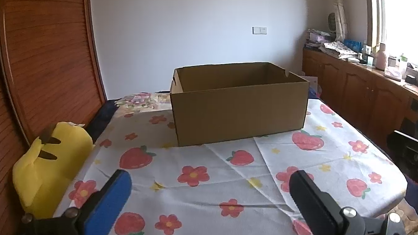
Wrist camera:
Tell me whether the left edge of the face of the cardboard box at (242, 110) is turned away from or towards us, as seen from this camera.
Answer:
towards
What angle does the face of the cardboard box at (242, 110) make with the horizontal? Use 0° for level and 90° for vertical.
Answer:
89 degrees
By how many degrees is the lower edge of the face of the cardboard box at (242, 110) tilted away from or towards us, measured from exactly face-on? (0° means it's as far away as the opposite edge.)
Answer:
away by 27 degrees
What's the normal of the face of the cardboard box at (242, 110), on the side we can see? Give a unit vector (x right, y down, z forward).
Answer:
(0.14, 0.47, -0.87)
